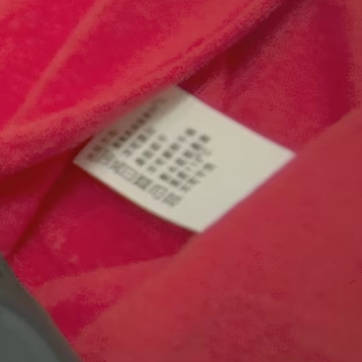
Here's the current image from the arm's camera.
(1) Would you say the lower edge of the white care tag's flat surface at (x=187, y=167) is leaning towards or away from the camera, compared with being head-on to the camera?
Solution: Towards the camera
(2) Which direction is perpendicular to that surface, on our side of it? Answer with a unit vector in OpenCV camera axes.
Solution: (0.06, -0.42, -0.90)
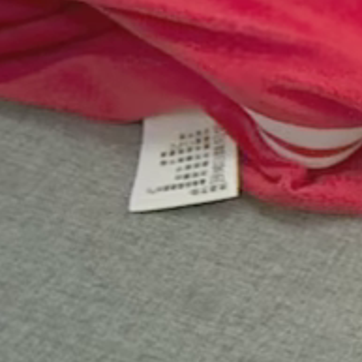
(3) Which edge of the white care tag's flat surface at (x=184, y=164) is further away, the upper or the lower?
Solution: The upper edge
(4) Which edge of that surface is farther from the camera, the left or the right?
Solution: The left edge
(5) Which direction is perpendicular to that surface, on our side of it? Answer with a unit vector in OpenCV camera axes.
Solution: (-0.45, -0.53, -0.72)
